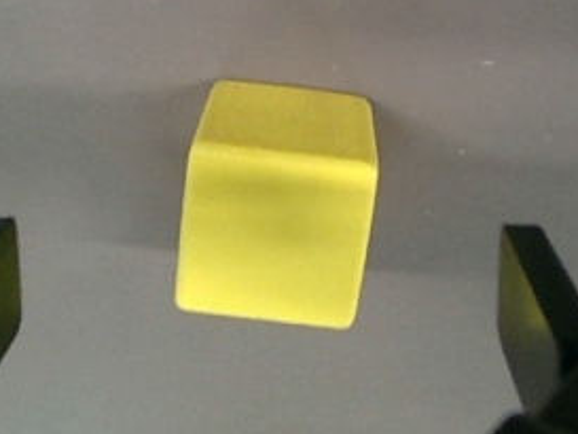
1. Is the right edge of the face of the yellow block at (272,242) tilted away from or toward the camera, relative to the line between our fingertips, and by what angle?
3° toward
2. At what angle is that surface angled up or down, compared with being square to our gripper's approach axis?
7° down
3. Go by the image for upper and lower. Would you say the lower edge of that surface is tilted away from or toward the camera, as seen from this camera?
away
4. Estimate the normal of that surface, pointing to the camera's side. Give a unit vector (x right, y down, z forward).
(-0.07, 0.52, -0.85)
